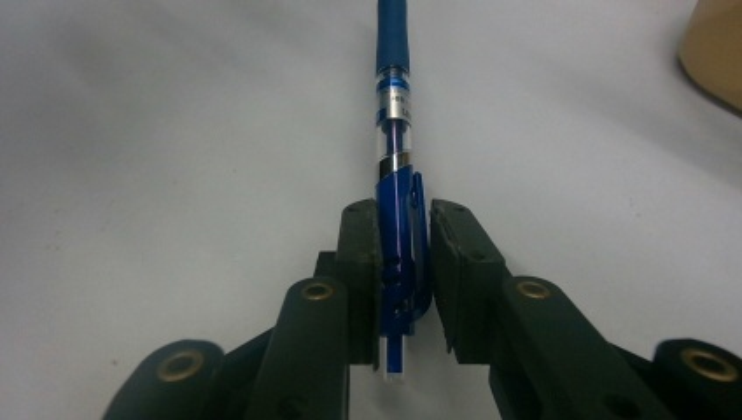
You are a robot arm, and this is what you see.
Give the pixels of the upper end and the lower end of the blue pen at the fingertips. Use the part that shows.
(387, 0) and (410, 378)
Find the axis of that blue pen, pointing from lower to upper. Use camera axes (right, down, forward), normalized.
(-0.03, -0.93, 0.37)
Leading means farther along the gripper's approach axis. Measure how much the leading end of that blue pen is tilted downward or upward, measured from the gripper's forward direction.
50 deg up.
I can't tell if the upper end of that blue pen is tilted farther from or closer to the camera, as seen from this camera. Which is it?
Farther.
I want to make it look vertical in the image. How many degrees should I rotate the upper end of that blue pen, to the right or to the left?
Turn it 3 deg right.
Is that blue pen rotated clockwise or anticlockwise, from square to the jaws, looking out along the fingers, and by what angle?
2 deg anticlockwise.
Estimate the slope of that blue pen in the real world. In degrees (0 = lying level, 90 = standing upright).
3 deg.
